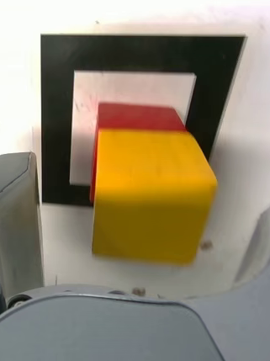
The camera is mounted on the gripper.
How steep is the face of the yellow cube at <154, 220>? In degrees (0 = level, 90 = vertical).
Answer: 2°
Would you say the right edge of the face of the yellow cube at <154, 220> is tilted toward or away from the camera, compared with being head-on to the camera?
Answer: Away from the camera
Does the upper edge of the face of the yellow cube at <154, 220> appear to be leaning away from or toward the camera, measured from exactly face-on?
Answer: Toward the camera
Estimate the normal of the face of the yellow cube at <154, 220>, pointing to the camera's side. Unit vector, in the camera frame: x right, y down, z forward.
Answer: (0.10, 0.49, -0.86)
